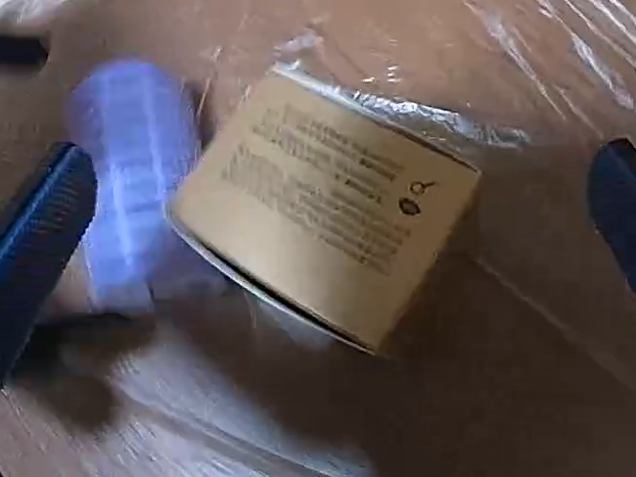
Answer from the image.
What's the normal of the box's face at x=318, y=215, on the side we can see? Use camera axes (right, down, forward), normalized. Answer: x=-0.21, y=-0.21, z=-0.96
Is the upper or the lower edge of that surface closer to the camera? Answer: the lower edge
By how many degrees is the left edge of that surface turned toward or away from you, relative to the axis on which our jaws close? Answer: 10 deg away from me
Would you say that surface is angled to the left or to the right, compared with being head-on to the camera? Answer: to the left
